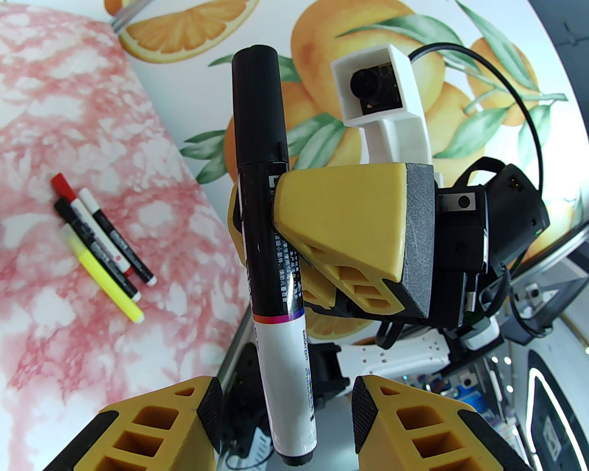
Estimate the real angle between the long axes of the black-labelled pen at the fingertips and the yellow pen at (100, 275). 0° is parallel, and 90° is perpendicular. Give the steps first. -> Ends: upper (252, 45); lower (295, 465)
Axis, lower to upper (right, down, forward): x=-0.10, y=-0.99, z=-0.05
Other ends: upper (63, 227); lower (142, 321)
Other axis, lower to upper: x=-0.53, y=-0.76, z=-0.37
Result: 34°.
